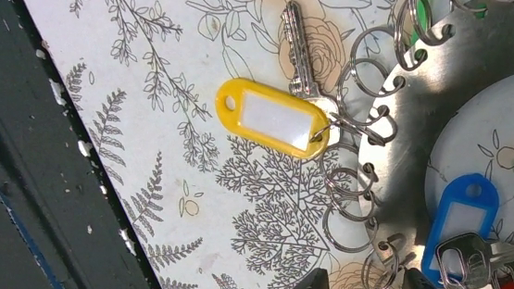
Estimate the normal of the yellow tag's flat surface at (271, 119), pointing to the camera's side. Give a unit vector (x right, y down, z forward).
x=-0.47, y=0.17, z=-0.86
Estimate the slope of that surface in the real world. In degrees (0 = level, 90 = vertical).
3°
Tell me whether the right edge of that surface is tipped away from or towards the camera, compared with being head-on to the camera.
towards
